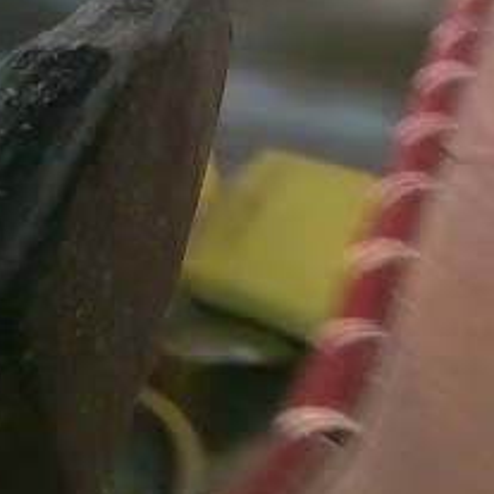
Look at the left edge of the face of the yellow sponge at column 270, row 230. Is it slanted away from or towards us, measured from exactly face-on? Away
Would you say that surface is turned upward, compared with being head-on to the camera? Yes
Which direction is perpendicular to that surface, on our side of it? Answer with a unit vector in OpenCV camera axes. [-0.24, -0.60, -0.76]
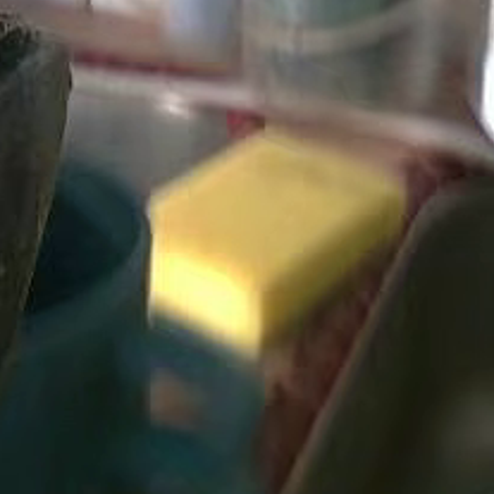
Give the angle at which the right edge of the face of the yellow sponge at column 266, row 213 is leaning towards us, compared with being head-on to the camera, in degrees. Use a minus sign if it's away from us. 3
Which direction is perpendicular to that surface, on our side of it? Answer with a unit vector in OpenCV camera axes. [-0.03, -0.82, -0.57]
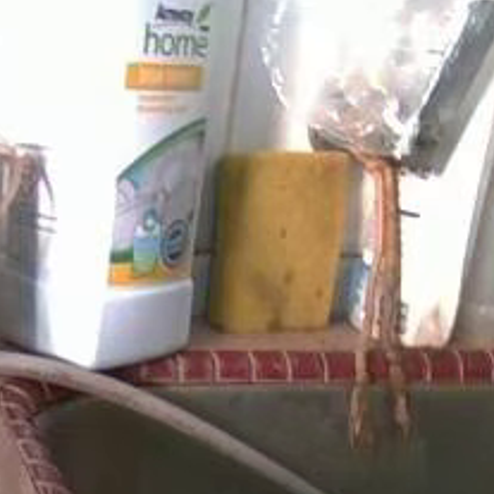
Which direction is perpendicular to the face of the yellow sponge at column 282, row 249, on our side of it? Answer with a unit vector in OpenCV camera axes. [0.32, 0.16, -0.93]
